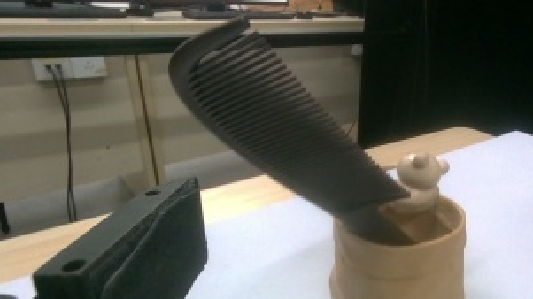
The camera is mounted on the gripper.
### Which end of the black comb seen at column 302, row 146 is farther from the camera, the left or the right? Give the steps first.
Ends: left column 184, row 41; right column 410, row 242
Axis, right to left (right, down, forward): (-0.65, -0.53, -0.54)
Result: the right end

